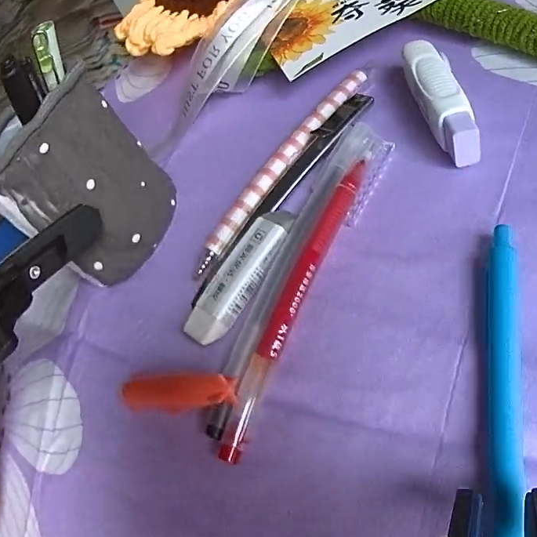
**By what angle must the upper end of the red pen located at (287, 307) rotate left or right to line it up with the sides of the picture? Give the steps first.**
Ends: upper (364, 161); lower (225, 461)
Result: turn it left by 25°

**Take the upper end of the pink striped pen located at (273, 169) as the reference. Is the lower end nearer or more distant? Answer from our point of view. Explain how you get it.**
Ends: lower (194, 278); upper (363, 71)
Axis, upper to lower (right, down, forward): x=-0.55, y=0.81, z=-0.20
Result: nearer

